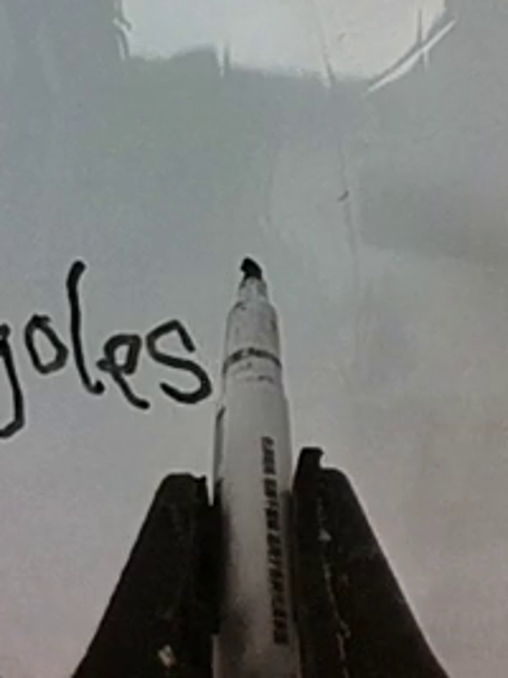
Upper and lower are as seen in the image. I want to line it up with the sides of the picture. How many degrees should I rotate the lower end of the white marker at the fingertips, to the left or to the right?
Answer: turn it left by 1°
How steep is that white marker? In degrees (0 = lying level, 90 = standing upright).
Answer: 17°
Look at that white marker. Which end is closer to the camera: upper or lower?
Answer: lower
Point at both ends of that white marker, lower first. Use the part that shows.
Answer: (x=256, y=677) and (x=251, y=260)
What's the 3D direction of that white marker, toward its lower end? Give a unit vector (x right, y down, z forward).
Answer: x=0.01, y=0.54, z=-0.84
